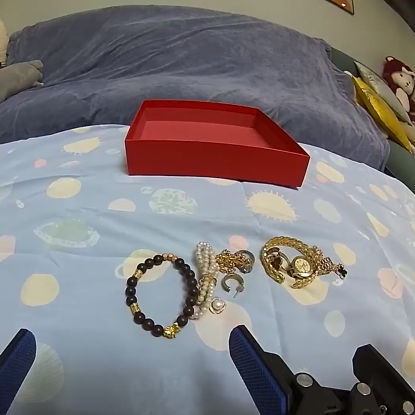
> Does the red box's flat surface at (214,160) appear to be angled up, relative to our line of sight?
No
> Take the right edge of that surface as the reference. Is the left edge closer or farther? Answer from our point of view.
Closer
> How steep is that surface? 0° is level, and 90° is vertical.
90 deg
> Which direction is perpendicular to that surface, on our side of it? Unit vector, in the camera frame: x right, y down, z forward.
x=0.09, y=0.61, z=-0.79
